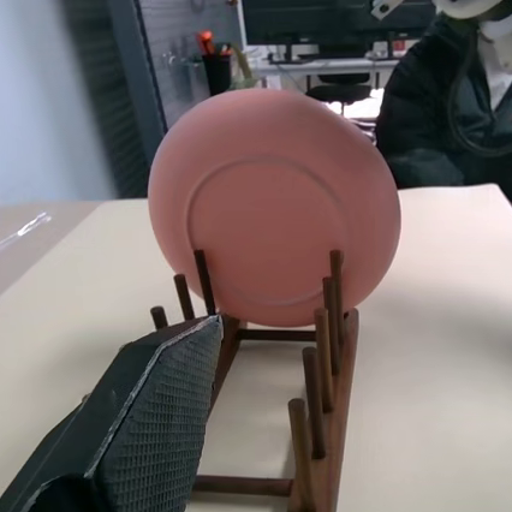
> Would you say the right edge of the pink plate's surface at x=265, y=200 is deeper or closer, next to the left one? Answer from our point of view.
Closer.
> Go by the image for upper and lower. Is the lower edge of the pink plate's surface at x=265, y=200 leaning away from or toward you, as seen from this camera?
Away.
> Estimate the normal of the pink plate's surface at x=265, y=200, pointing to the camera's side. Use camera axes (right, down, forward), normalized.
[-0.23, 0.47, -0.85]
